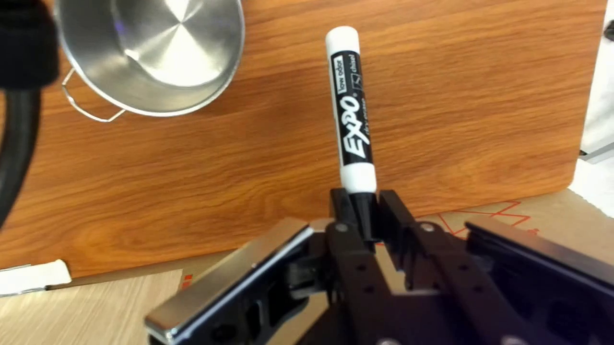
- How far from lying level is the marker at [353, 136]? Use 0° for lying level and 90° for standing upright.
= 39°
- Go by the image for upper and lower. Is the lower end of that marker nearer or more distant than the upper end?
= nearer
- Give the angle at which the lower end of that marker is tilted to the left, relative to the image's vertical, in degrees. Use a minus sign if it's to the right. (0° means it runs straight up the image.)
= -7
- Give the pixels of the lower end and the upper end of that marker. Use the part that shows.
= [367, 240] and [339, 26]
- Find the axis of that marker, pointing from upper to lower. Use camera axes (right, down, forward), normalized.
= (0.09, 0.97, -0.24)
